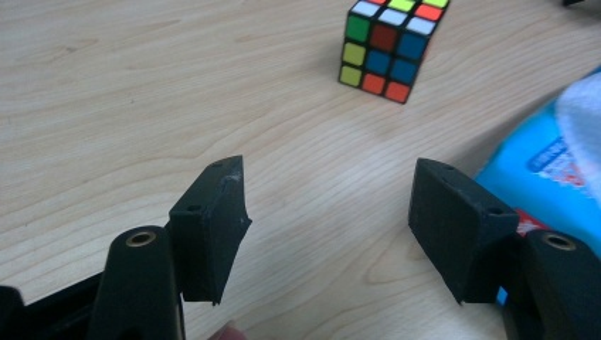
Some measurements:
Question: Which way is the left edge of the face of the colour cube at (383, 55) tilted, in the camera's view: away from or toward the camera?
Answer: away from the camera

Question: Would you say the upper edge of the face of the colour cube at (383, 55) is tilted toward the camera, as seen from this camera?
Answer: yep

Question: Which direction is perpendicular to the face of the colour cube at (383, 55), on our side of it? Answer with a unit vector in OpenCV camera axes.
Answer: (-0.44, 0.71, -0.55)

